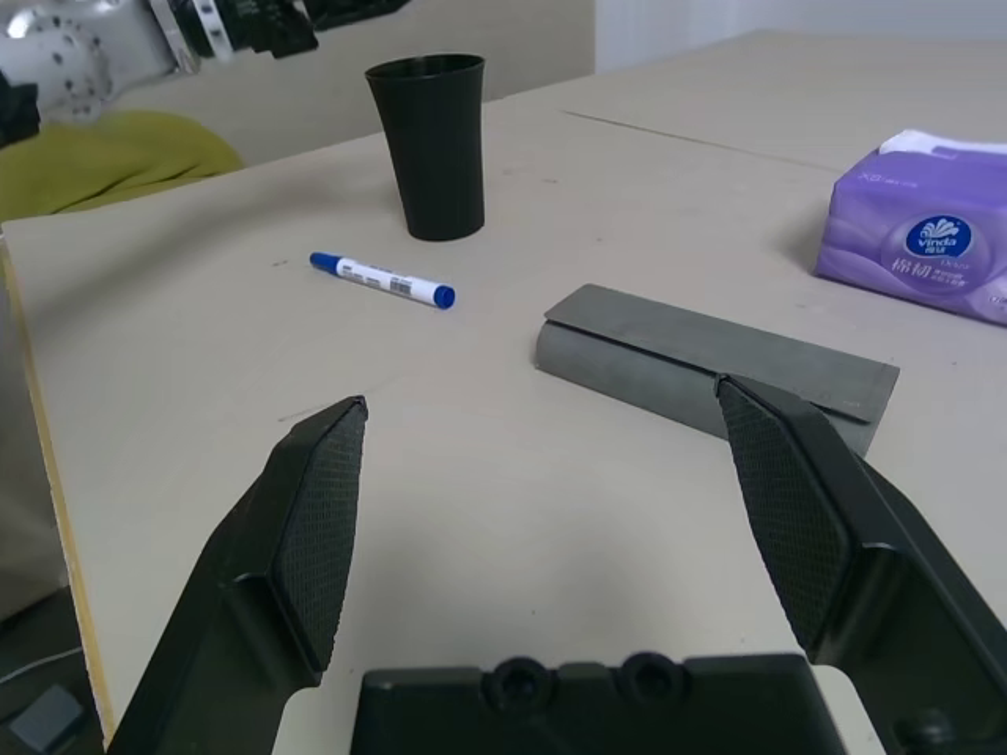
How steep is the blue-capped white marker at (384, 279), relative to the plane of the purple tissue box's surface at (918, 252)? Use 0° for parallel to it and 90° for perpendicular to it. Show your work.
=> Ends: right (454, 300); left (310, 257)
Axis, left to right (right, down, forward): (0.81, 0.29, -0.51)
Other normal: (-0.69, 0.48, -0.54)
Result: 8 degrees
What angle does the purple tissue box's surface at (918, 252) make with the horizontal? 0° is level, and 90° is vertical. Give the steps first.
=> Normal (right, down, forward): (-0.69, 0.48, -0.54)
Up: (-0.07, -0.80, -0.60)
Result: 89 degrees
